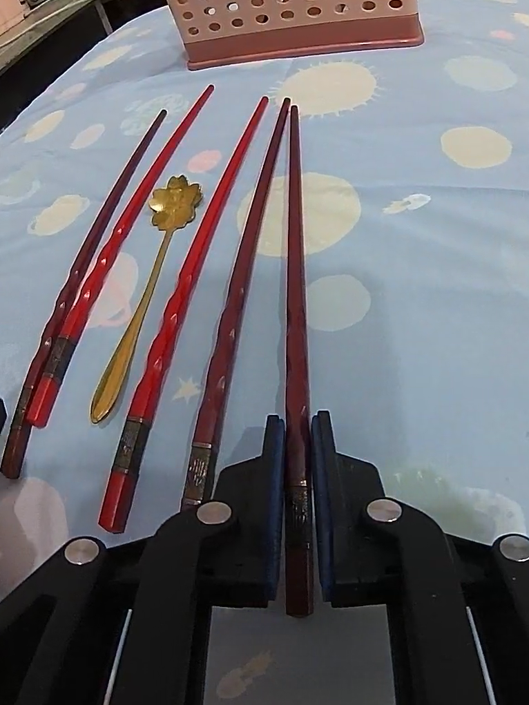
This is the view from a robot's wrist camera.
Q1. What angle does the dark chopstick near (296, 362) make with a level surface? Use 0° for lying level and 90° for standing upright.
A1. 1°.

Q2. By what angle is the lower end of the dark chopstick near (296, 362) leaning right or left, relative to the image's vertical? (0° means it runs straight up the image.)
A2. Right by 1°.

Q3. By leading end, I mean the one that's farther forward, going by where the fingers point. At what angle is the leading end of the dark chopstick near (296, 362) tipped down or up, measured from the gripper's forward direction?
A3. Up by 43°.

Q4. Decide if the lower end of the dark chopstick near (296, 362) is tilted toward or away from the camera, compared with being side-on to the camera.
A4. Toward the camera.

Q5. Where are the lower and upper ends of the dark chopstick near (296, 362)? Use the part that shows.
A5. (300, 617) and (293, 105)

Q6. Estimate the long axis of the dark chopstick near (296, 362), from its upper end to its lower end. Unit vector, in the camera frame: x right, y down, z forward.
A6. (-0.03, 0.88, -0.48)

